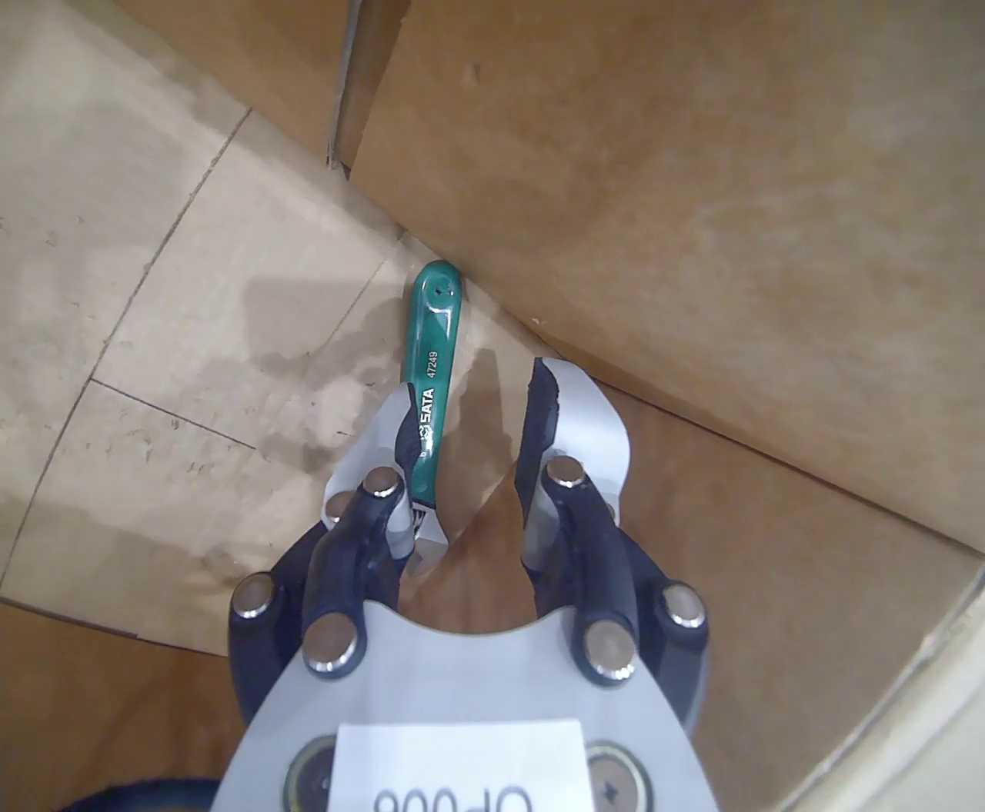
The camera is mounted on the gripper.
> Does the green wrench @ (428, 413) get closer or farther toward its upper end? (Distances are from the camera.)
Closer.
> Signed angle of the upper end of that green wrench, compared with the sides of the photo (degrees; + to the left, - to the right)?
-3
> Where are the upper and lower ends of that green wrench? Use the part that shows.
(435, 259) and (422, 573)
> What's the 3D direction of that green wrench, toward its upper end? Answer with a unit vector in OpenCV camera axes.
[0.09, -0.94, -0.34]
